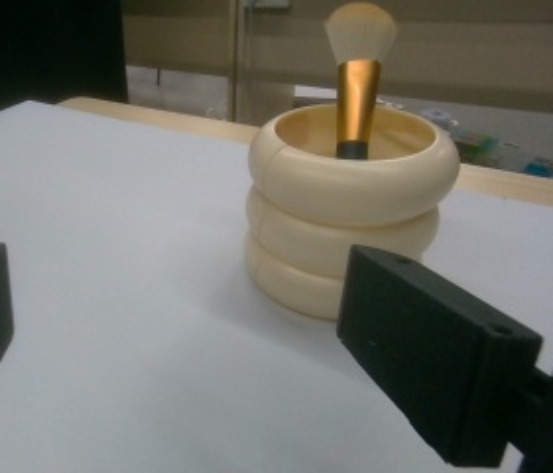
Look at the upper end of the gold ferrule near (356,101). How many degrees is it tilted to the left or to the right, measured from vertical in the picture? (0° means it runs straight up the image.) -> 6° right
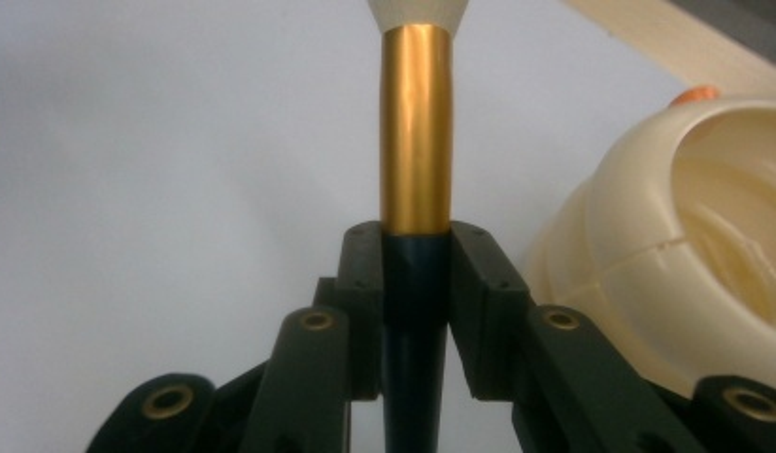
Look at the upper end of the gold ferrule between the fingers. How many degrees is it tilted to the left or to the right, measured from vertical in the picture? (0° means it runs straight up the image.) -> 1° right
